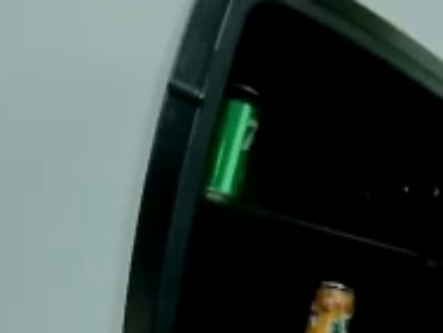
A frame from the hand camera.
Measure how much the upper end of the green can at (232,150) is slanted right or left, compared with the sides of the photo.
14° right
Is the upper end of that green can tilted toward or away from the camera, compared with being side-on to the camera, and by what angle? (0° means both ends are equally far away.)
4° away from the camera
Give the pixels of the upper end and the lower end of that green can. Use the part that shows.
(245,98) and (220,201)
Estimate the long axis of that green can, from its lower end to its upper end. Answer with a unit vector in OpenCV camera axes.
(0.23, -0.97, 0.02)
